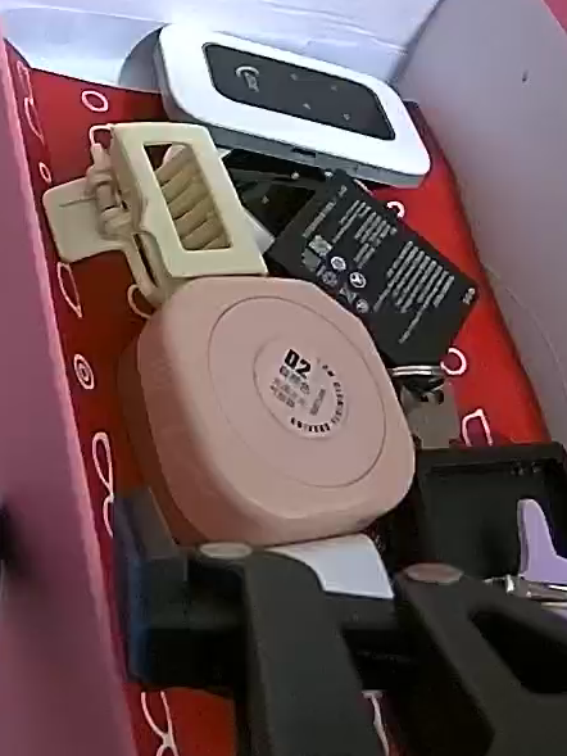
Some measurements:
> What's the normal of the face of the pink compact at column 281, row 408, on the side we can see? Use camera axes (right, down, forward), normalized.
x=0.52, y=-0.47, z=-0.71
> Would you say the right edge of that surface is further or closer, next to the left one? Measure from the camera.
further
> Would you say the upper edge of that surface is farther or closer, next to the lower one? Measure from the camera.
farther
